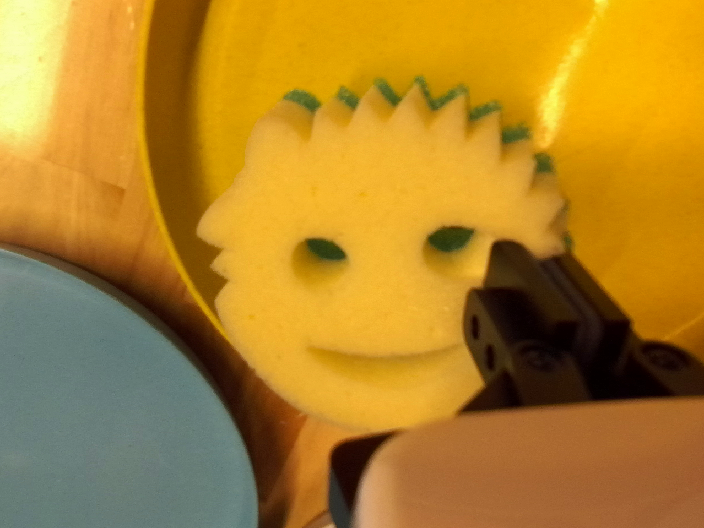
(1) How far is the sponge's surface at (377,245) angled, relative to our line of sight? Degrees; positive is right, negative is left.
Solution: 0
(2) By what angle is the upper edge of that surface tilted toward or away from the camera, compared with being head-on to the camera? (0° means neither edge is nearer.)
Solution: toward the camera by 20°
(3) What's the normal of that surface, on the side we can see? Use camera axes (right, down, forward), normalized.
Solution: x=-0.05, y=0.36, z=-0.93
